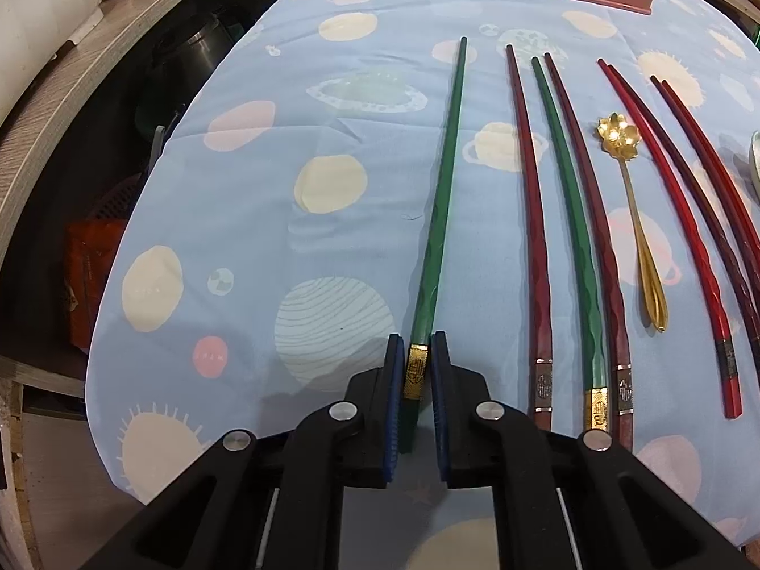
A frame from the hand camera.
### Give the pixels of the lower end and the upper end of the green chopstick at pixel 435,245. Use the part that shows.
401,452 and 463,37

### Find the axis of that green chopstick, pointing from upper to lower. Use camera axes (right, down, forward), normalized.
x=-0.19, y=0.93, z=-0.31

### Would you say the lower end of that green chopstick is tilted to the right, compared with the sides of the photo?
no

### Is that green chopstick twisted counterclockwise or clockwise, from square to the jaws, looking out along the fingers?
clockwise

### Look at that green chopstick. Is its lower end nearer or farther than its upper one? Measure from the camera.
nearer

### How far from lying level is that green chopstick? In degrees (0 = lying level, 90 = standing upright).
0°

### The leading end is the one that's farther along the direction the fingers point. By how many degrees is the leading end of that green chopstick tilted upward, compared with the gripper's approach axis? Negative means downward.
50

